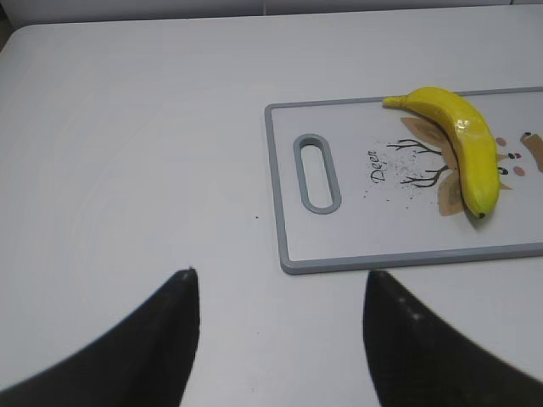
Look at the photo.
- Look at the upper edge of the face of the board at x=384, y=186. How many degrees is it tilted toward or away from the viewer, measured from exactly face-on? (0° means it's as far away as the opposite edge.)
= Away by 40 deg.
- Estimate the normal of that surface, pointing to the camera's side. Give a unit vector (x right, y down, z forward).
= (-0.02, -0.60, -0.80)
